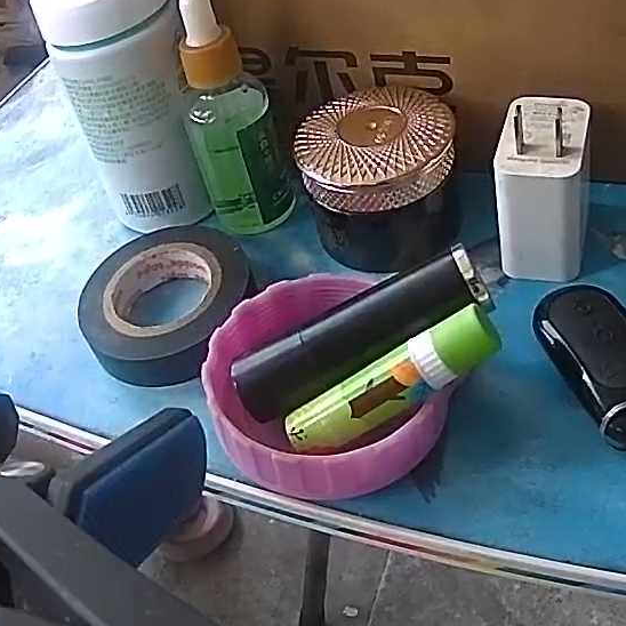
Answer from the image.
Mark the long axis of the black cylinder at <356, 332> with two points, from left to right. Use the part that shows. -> <240, 399> and <473, 264>
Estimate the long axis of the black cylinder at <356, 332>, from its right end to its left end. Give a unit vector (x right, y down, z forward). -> (-0.84, 0.49, 0.23)
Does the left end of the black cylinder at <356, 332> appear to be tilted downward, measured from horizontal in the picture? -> Yes
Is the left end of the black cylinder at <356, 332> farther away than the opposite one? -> Yes
